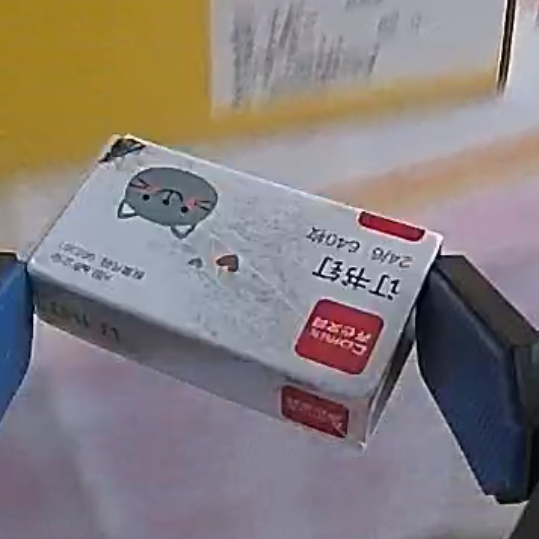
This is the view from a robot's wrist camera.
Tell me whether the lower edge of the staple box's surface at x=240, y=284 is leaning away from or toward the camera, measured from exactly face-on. Toward
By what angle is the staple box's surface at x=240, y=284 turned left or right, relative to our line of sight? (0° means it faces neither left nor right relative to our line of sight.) 5 degrees left
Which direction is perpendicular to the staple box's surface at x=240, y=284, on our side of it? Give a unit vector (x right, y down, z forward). (-0.04, -0.65, -0.76)
